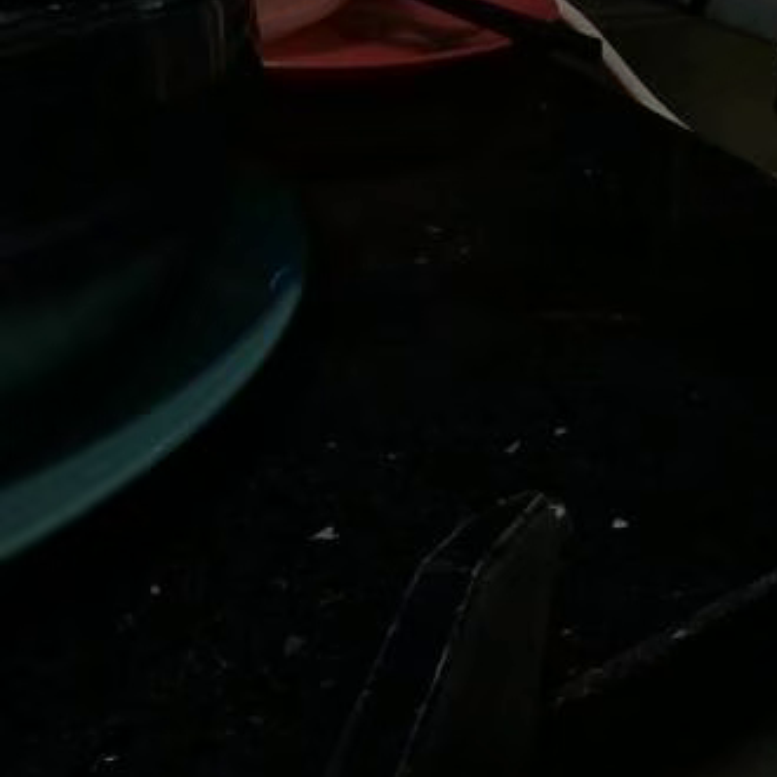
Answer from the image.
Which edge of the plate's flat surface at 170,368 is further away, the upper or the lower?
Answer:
upper
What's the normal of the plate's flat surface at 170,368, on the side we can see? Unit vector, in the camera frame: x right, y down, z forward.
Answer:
(-0.05, -0.79, -0.61)
